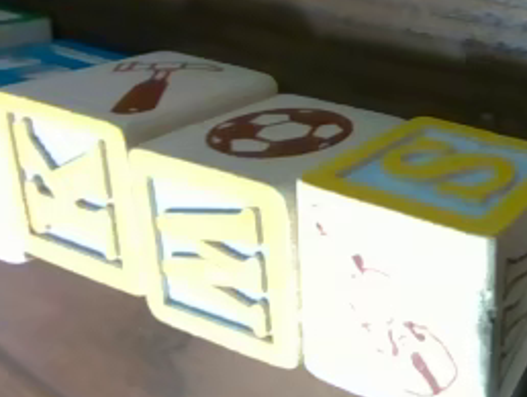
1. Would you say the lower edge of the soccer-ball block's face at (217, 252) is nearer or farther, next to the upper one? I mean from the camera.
Farther
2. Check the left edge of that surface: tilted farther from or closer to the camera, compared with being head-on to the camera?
Farther from the camera
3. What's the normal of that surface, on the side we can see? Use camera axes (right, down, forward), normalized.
[-0.71, 0.33, -0.62]
